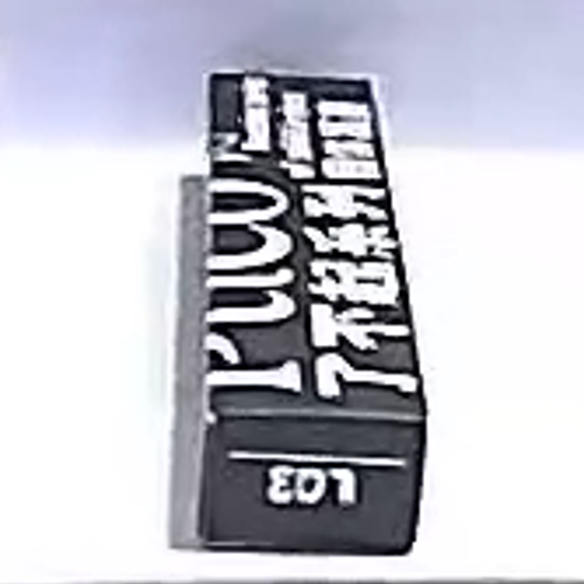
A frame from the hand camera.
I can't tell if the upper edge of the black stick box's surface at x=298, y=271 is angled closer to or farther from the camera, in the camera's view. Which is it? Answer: farther from the camera
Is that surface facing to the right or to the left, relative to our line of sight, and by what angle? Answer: to the right by 6 degrees
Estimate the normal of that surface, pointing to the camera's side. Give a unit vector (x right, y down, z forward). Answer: [0.04, -0.90, -0.43]
